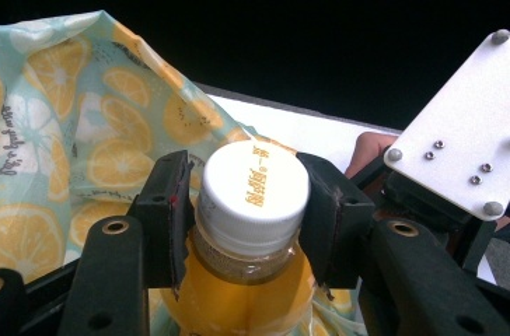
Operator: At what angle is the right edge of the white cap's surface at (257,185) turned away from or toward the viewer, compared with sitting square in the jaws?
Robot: 5 deg away from the viewer
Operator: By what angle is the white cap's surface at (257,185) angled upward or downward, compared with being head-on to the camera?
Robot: 40 deg upward
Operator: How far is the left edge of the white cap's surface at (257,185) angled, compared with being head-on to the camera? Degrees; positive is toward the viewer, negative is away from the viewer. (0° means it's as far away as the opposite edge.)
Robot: 15
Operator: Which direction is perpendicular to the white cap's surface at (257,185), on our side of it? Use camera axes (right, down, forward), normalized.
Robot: (0.19, -0.68, -0.71)
